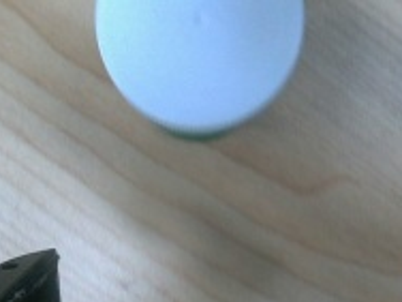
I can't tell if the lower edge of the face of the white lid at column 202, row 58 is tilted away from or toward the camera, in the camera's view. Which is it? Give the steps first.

Normal (right, down, forward): x=0.10, y=-0.11, z=-0.99
Result: toward

